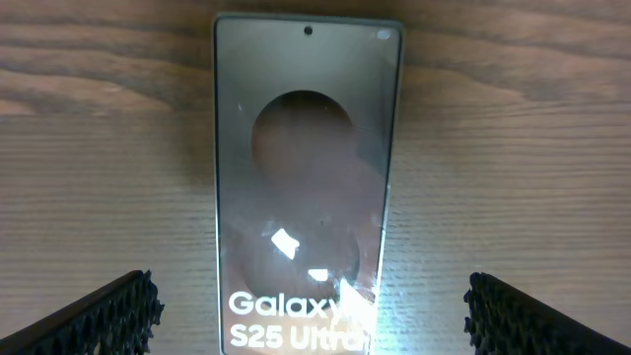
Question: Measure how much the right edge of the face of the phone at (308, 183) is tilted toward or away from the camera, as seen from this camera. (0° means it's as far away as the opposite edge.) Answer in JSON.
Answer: {"direction": "toward", "degrees": 1}

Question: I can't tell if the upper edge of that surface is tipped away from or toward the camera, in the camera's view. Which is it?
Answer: Toward

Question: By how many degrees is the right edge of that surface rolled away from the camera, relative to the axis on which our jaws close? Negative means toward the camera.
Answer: 1

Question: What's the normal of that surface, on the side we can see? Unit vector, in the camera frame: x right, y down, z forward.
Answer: x=0.01, y=0.23, z=-0.97

